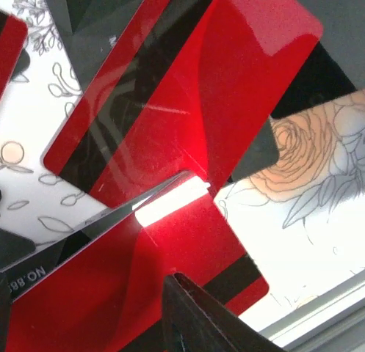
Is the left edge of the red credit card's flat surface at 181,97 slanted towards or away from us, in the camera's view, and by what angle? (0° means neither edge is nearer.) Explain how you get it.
Normal (right, down, forward): x=0.42, y=0.14, z=-0.90
Result: Towards us by 24°.
